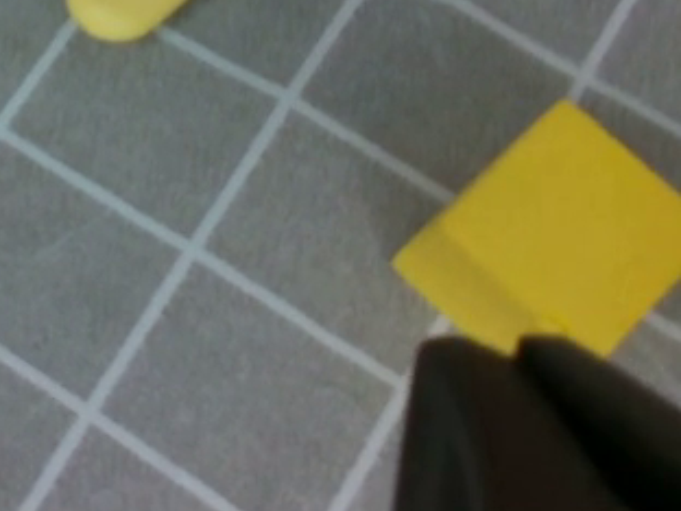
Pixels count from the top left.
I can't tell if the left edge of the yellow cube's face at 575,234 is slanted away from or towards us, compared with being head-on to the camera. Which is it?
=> towards
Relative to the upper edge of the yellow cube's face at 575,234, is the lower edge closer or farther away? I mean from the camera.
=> closer
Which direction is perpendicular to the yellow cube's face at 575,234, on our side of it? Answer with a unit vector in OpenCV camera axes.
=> (0.21, -0.22, -0.95)
